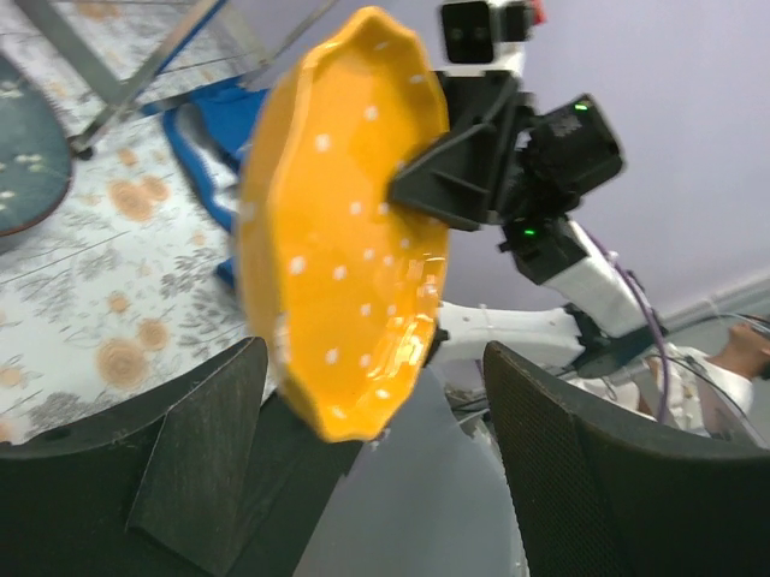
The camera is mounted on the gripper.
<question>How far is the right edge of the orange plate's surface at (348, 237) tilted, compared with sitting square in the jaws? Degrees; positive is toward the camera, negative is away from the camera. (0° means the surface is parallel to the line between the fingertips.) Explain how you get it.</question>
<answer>Normal (right, down, forward): [0.90, 0.12, -0.41]
Line between the fingertips: [1.00, 0.00, 0.02]
Result: -64</answer>
